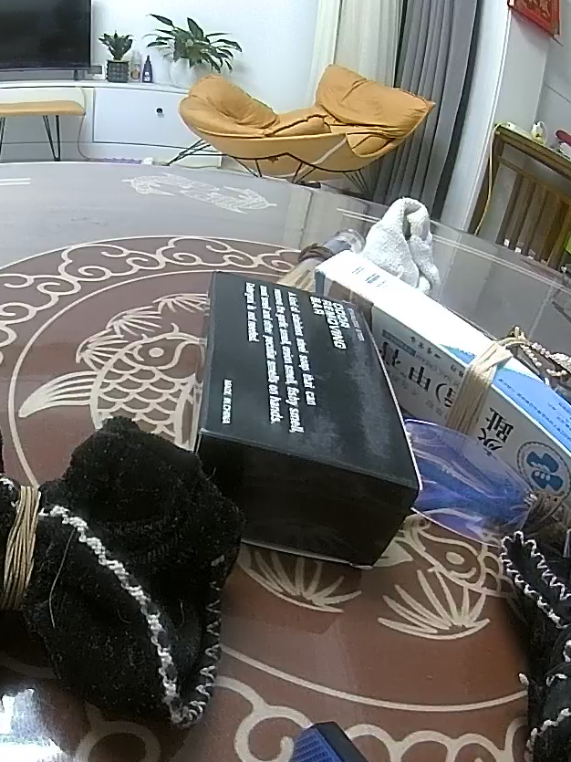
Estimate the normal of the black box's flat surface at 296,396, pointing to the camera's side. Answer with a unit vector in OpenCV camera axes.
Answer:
[0.28, -0.82, -0.51]
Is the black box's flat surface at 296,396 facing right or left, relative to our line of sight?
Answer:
right
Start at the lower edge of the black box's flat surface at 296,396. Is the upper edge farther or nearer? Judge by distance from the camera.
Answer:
farther
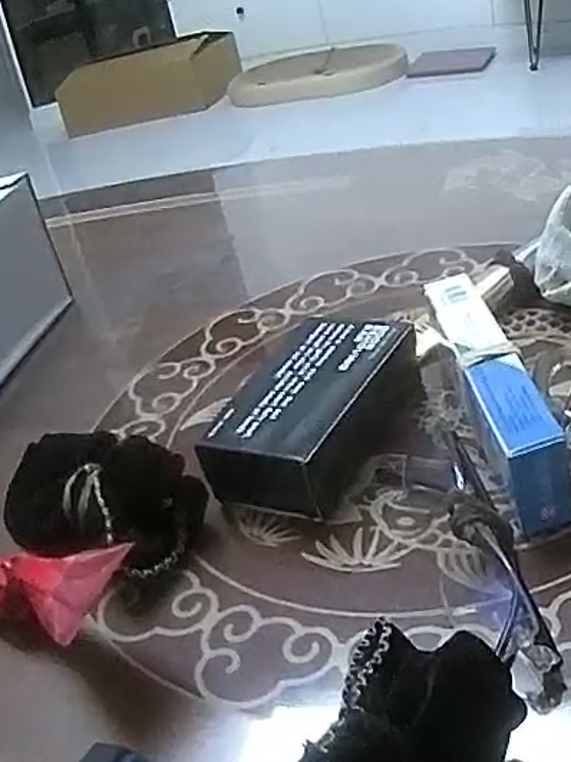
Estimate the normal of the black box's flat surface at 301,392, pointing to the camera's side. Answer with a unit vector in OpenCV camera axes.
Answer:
[-0.26, -0.81, -0.52]
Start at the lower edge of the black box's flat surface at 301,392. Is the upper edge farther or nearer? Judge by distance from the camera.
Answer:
farther
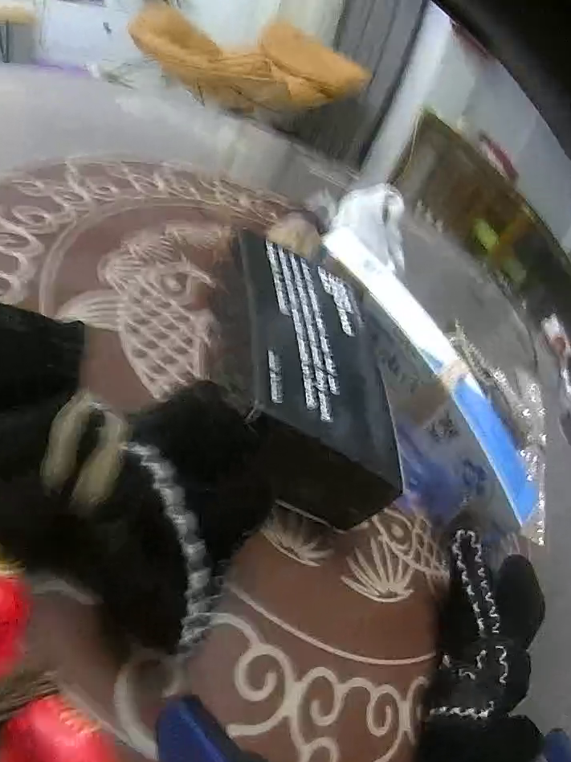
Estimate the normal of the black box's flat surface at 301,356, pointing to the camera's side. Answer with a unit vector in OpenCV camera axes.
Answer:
[0.54, -0.60, -0.59]
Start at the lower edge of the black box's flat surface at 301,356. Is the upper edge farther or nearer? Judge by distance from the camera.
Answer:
farther
